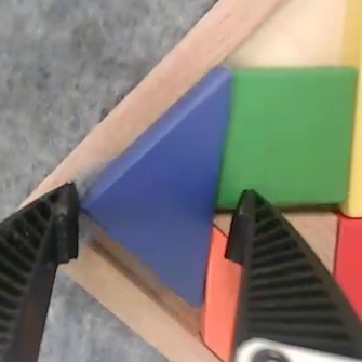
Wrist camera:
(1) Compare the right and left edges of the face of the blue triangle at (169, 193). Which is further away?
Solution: the right edge
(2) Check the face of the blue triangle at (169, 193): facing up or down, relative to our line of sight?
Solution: down
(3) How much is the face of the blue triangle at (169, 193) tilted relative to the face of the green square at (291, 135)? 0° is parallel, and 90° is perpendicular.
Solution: 1 deg
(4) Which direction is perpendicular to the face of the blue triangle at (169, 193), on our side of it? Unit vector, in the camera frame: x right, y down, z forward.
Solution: [0.20, 0.30, -0.93]
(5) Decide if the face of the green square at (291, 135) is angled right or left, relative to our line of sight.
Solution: right
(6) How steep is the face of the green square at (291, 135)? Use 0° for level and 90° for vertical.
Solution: 1 deg
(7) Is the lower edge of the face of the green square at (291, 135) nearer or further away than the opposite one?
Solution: further away
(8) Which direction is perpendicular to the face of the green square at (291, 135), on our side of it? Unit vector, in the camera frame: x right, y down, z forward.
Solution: [0.21, 0.29, -0.94]
